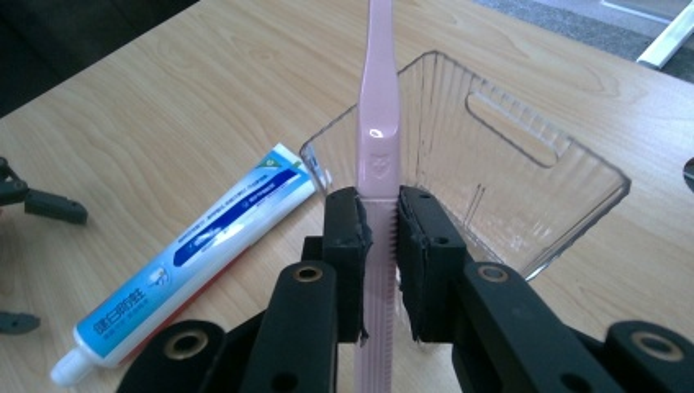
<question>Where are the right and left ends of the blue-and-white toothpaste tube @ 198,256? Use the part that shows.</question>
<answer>301,162 and 57,383</answer>
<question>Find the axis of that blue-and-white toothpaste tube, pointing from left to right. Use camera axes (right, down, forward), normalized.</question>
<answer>[0.64, -0.66, 0.40]</answer>
